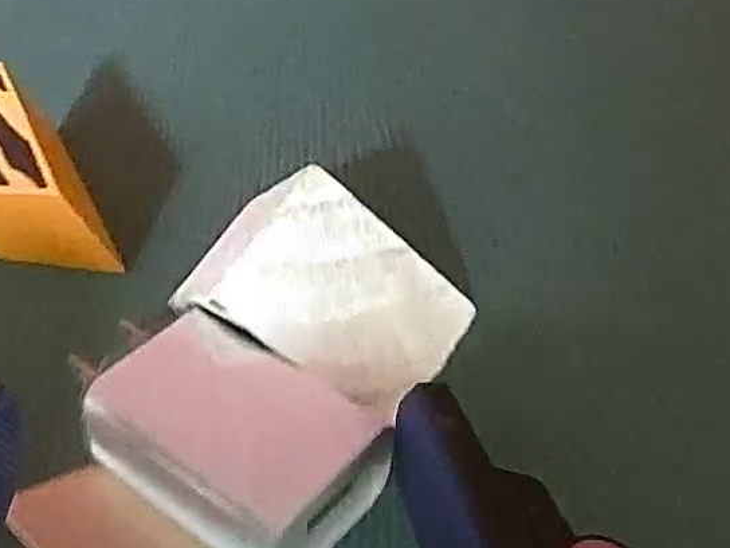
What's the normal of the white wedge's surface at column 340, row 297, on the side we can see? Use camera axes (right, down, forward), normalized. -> x=0.36, y=-0.06, z=-0.93
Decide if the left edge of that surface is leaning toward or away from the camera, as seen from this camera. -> toward
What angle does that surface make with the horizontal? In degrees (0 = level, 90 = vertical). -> 44 deg
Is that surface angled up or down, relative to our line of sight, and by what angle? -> up by 2 deg
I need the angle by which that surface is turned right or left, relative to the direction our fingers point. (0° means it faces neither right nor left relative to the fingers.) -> right by 11 deg
